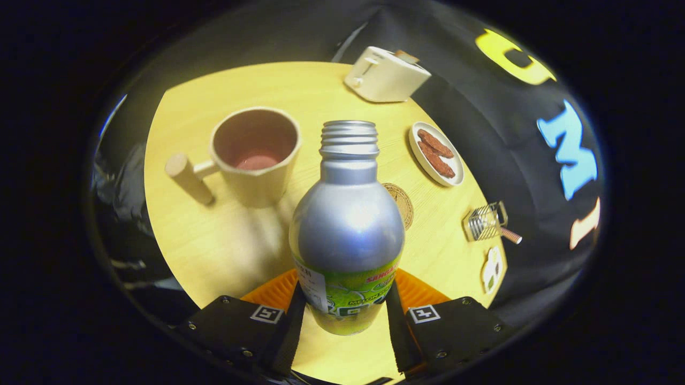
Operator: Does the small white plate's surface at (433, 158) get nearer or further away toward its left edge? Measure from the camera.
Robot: nearer
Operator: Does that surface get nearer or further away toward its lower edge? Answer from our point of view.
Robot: nearer
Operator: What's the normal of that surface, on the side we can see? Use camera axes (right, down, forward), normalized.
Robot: x=0.30, y=-0.41, z=-0.86
